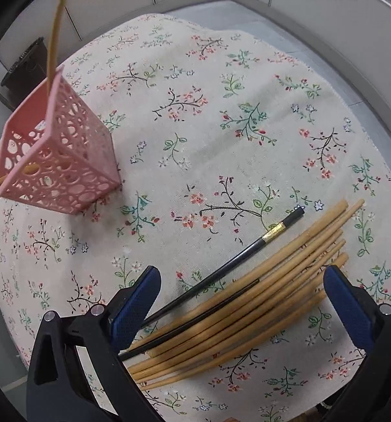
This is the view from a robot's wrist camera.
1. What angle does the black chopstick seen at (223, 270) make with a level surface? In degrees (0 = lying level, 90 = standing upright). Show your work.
Ends: right (303, 209); left (139, 325)
Axis, left to right (right, down, forward): x=0.82, y=-0.57, z=-0.03
Up: x=-0.16, y=-0.18, z=-0.97
Result: 0 degrees
